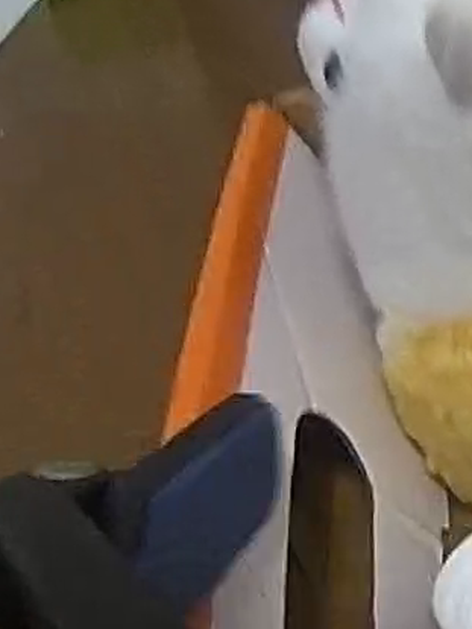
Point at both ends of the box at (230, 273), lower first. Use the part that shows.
(196, 443) and (268, 104)

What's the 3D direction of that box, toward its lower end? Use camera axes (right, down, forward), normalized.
(-0.13, 0.64, -0.76)

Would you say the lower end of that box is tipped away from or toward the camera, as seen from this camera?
Toward

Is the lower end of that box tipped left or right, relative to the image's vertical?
Left

